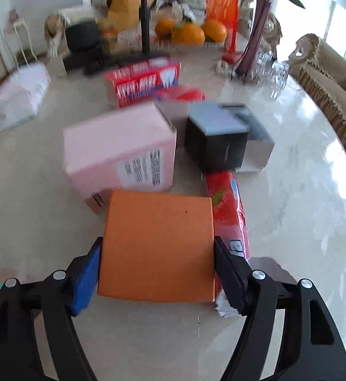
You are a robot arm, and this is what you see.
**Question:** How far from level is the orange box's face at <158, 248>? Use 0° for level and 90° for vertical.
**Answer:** 5°

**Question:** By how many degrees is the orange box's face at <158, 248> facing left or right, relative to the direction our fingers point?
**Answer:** 4° right

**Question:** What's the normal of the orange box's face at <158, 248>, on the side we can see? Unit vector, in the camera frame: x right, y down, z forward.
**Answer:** [0.13, -0.44, -0.89]

